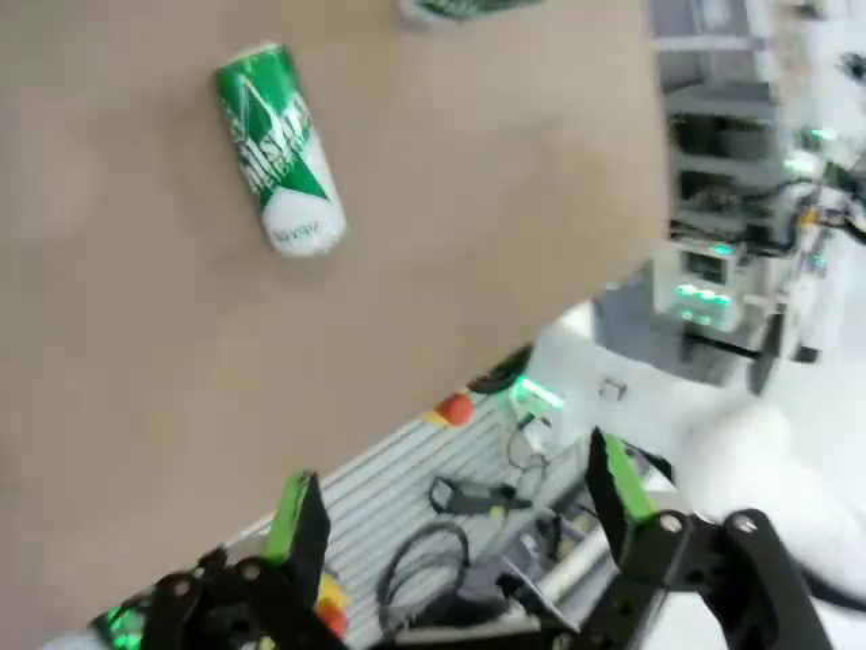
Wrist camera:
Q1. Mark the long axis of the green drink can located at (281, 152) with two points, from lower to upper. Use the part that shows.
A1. (316, 254) and (249, 49)

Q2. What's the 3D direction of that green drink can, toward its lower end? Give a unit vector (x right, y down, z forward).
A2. (0.23, 0.84, 0.49)

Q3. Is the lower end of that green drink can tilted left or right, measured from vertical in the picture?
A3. right

